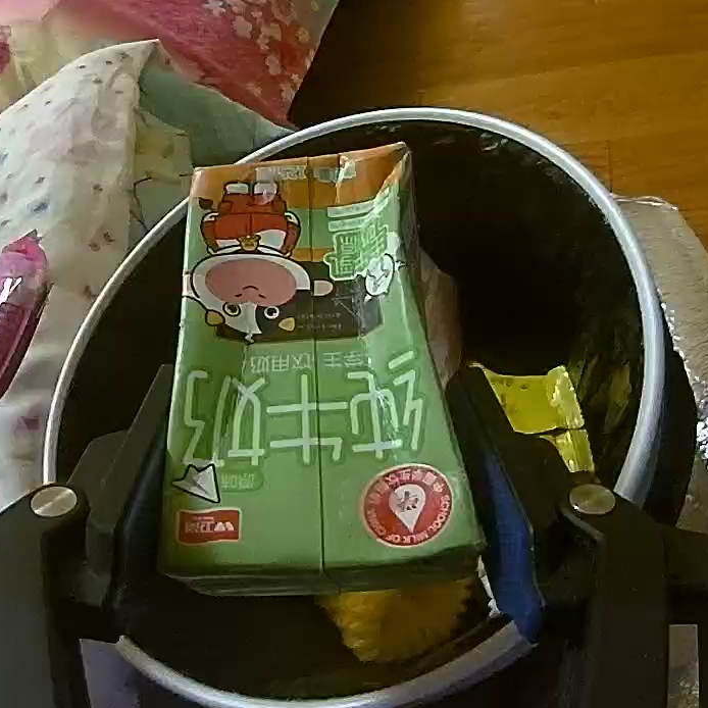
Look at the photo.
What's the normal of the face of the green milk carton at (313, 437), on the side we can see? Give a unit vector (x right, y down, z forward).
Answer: x=-0.07, y=-0.50, z=-0.86
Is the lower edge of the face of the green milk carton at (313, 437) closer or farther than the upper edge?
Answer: Closer.
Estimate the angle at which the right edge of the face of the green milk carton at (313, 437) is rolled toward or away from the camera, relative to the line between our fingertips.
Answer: 7° toward.
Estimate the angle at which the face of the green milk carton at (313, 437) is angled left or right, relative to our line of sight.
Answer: 7° left.
